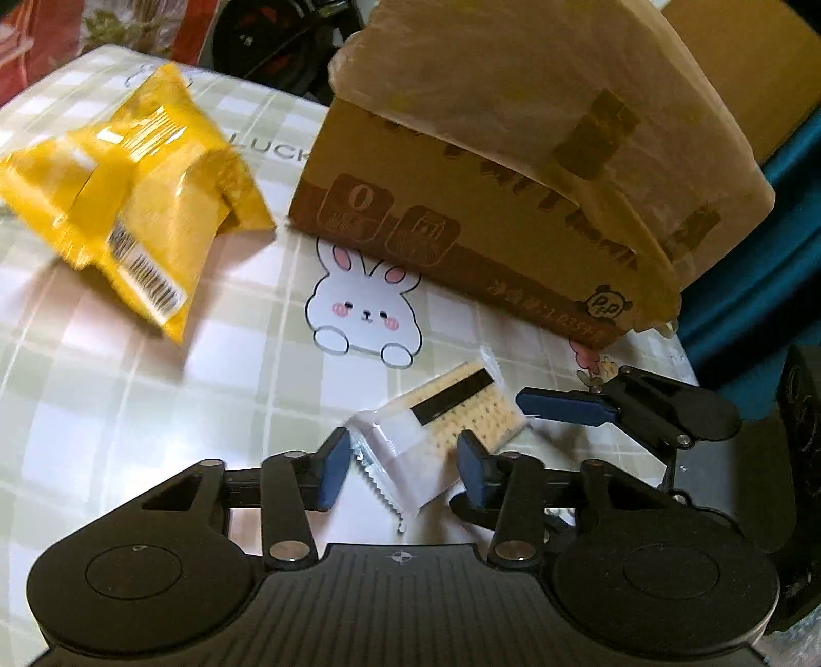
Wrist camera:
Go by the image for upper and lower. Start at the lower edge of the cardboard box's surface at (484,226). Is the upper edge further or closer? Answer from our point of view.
Closer
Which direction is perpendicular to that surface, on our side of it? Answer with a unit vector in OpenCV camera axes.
[-0.02, 0.81, -0.59]
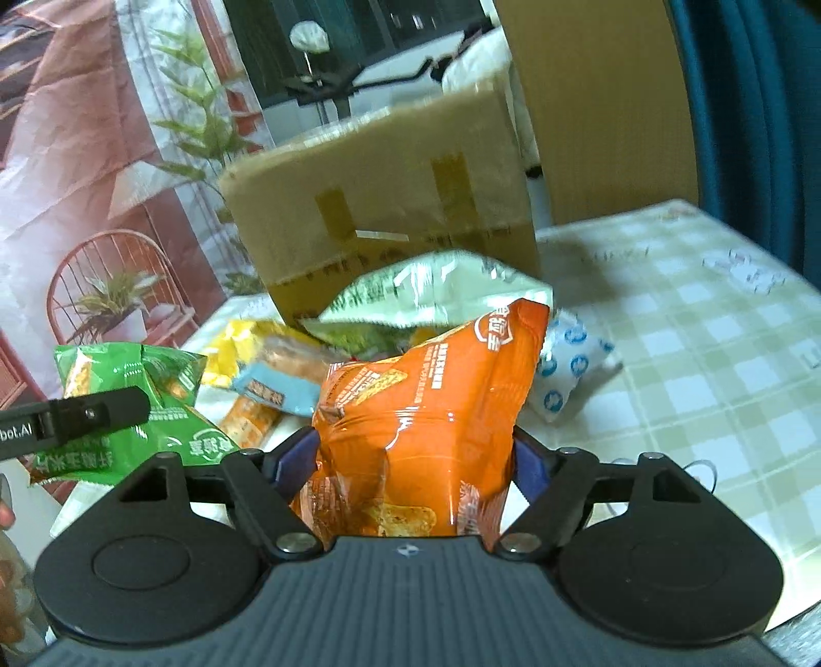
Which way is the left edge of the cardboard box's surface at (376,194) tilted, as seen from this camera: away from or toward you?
Away
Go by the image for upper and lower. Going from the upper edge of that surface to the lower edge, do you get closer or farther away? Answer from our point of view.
Farther away
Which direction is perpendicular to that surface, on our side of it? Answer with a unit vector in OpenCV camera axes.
[-0.19, 0.57, -0.80]
